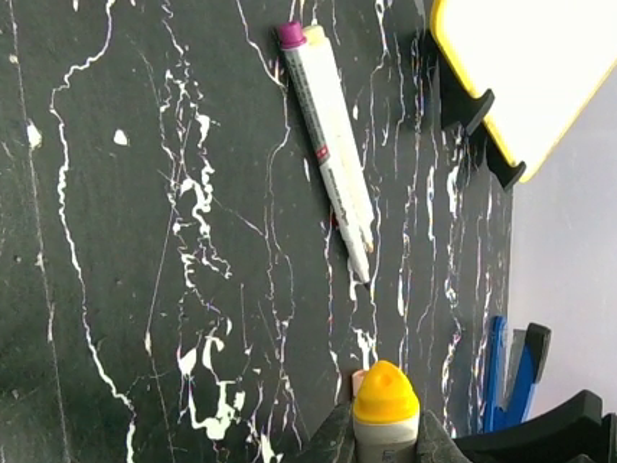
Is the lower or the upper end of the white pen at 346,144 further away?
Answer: Lower
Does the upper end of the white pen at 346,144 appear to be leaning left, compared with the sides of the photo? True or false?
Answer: True
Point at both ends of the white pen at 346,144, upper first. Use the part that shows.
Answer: 316,24 and 373,250
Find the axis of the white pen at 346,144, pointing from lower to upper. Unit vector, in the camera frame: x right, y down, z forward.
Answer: (-0.27, -0.84, -0.48)
